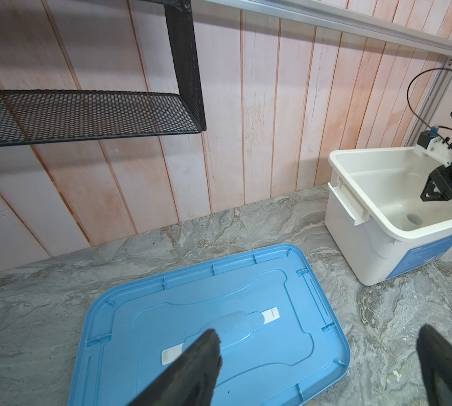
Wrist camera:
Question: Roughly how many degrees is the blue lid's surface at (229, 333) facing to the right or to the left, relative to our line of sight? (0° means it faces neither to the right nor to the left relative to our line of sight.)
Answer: left by 4 degrees

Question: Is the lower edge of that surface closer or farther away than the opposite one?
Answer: closer

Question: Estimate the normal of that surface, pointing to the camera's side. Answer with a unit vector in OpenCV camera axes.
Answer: x=-0.04, y=-0.76, z=-0.65

